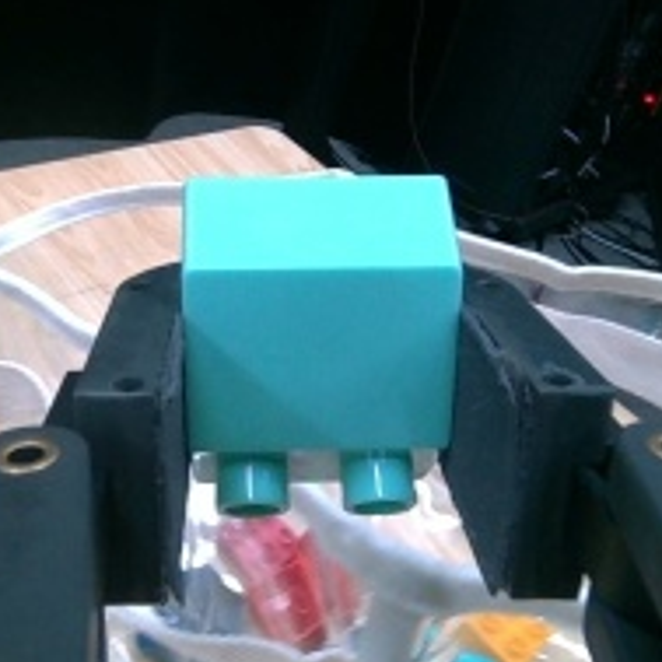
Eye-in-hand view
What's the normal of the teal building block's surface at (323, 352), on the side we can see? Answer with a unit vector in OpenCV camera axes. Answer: [0.11, 0.25, -0.96]
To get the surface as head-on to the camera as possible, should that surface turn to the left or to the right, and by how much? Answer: Turn it left by 6°
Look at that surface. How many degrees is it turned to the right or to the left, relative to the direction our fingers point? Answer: 0°
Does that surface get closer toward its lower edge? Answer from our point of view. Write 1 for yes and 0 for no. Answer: 0
